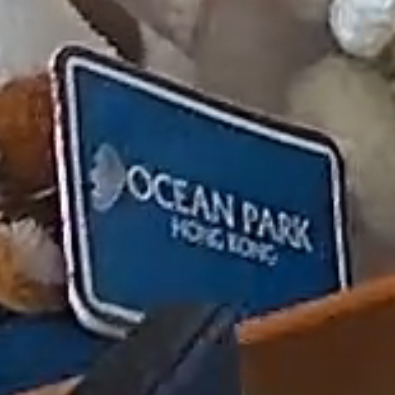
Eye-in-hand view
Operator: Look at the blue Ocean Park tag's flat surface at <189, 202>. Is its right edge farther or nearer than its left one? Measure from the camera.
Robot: farther
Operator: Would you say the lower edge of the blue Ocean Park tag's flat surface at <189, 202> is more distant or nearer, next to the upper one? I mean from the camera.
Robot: nearer
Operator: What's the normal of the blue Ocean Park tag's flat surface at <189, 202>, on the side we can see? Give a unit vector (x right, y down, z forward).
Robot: [0.73, -0.28, -0.62]
